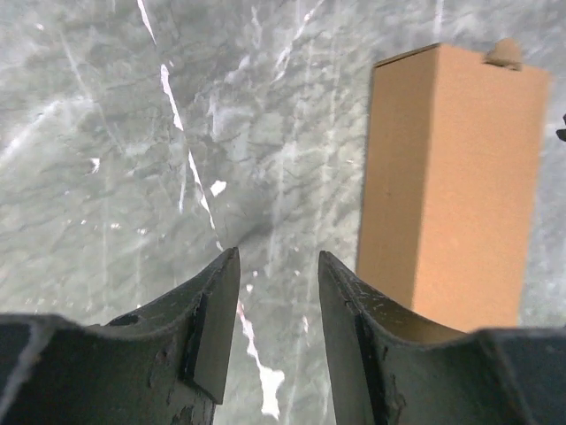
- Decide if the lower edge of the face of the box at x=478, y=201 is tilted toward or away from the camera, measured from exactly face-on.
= away
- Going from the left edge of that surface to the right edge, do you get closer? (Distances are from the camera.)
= no
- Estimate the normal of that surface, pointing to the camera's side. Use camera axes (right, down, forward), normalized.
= [0.42, 0.13, -0.90]
